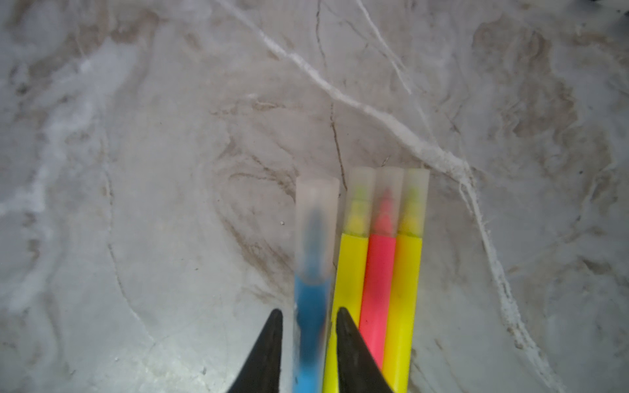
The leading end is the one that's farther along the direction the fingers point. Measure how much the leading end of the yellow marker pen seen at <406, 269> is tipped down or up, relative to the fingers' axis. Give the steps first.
Ends: upper <415, 168>; lower <394, 392>
Axis, lower to upper (right, down, forward): x=0.13, y=-0.99, z=0.06
Fingers: x=-0.03, y=-0.46, z=0.89
Result: 59 degrees up.
